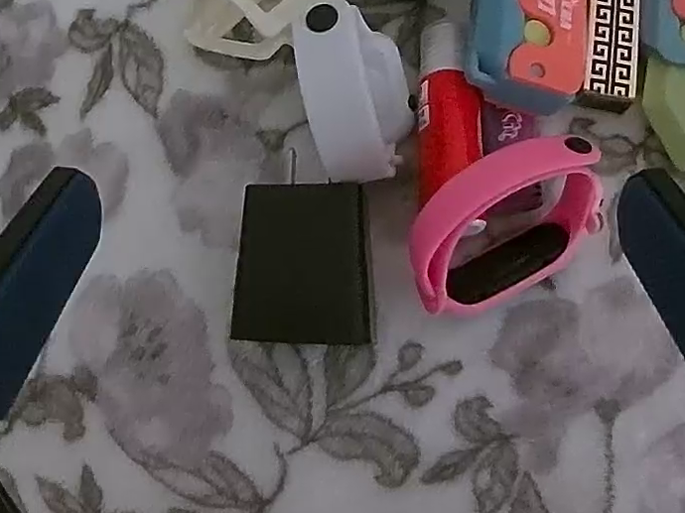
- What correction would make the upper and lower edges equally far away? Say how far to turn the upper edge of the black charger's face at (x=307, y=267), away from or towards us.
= turn it 8 degrees towards us
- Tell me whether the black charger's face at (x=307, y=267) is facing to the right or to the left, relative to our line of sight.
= to the left
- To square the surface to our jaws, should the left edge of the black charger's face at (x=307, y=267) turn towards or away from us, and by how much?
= turn it 10 degrees towards us
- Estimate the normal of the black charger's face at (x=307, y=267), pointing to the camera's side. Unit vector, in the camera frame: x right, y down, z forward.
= [-0.19, -0.14, -0.97]
